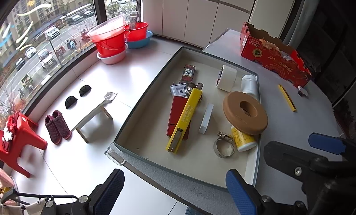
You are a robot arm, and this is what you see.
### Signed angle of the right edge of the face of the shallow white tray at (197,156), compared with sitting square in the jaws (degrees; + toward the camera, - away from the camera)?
-3

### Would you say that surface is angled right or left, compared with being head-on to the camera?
right

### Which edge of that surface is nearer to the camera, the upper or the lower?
the lower edge

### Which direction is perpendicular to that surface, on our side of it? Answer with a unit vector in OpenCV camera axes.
x=0.09, y=-0.60, z=-0.80

